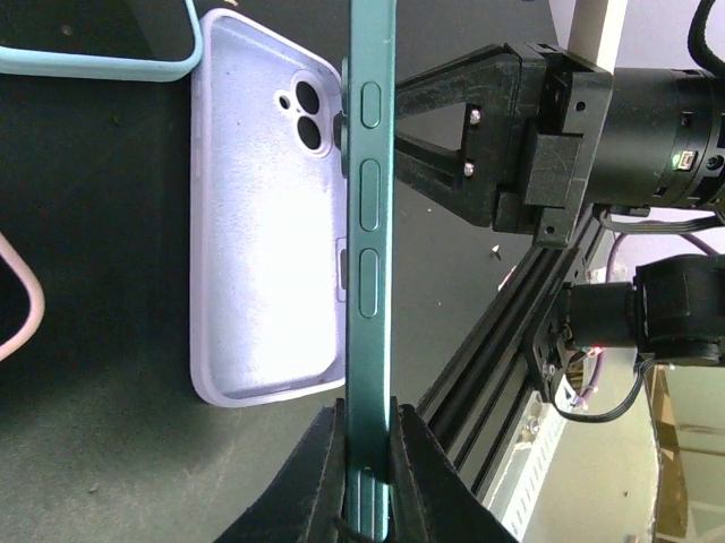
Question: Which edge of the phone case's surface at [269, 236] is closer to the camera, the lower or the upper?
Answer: lower

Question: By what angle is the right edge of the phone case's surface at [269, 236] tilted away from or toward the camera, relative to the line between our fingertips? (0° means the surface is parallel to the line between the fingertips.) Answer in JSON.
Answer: {"direction": "away", "degrees": 50}

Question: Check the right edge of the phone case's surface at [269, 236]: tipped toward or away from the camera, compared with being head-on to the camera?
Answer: away

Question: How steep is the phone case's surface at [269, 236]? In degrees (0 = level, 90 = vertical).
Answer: 0°

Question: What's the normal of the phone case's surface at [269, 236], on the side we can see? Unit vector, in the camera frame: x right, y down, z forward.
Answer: x=0.75, y=-0.09, z=-0.65

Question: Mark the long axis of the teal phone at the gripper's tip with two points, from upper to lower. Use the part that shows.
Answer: [371, 0] and [366, 538]

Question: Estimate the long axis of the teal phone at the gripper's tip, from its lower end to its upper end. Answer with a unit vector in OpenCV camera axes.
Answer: x=0.01, y=-0.99, z=-0.11

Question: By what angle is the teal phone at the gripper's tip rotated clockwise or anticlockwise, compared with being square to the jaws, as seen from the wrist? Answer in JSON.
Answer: {"direction": "none", "degrees": 0}

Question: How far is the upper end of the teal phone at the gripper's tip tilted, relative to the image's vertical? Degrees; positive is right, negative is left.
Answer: 1

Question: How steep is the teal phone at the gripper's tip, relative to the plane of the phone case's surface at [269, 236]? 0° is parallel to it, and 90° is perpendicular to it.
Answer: 9°

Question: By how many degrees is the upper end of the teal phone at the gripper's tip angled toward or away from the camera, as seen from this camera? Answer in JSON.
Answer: {"direction": "toward", "degrees": 9}

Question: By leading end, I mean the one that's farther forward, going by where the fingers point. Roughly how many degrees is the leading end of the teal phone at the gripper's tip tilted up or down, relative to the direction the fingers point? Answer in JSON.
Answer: {"direction": "up", "degrees": 71}

